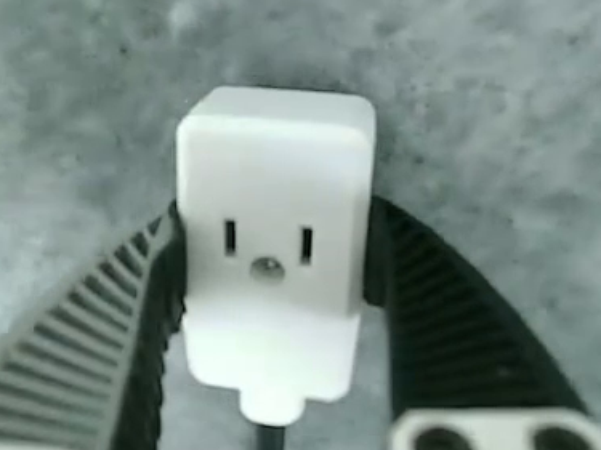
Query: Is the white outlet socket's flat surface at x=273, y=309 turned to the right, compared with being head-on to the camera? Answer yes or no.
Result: No
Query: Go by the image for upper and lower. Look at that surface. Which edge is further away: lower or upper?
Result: Lower
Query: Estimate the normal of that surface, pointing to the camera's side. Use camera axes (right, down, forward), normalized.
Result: x=-0.16, y=0.48, z=-0.86
